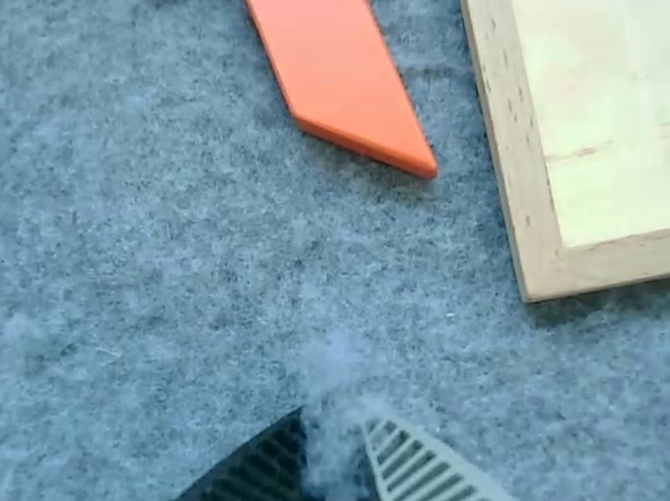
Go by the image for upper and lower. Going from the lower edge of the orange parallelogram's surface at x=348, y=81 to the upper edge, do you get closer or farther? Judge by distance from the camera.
Farther
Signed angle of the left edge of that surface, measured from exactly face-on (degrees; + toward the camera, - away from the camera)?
-8
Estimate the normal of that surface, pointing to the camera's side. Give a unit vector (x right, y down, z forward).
x=-0.15, y=-0.17, z=-0.97
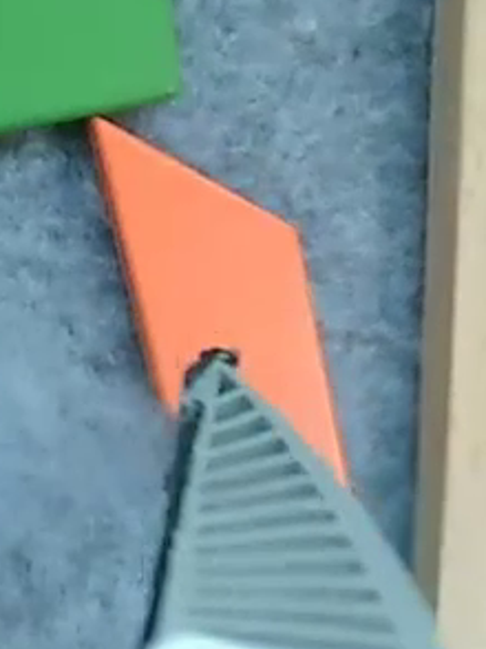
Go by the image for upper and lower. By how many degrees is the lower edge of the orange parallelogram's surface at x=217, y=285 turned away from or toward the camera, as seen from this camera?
17° away from the camera
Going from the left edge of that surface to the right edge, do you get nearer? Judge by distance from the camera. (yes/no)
No
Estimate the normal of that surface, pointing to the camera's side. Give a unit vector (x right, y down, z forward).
x=0.31, y=0.32, z=-0.90
